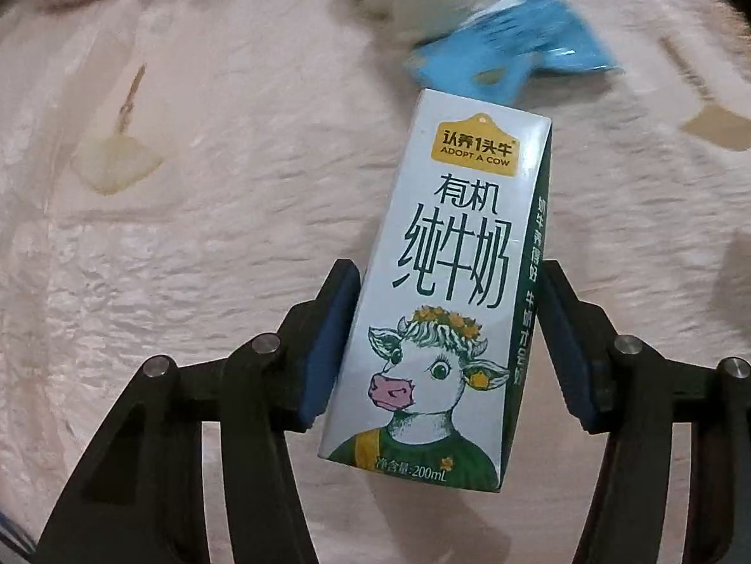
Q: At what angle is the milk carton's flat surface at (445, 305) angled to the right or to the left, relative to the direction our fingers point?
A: 4° to the right
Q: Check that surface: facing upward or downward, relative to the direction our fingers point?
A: upward
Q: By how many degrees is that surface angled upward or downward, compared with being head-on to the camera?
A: 10° upward
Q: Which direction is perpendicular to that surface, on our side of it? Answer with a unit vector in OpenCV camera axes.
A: [-0.11, -0.23, -0.97]
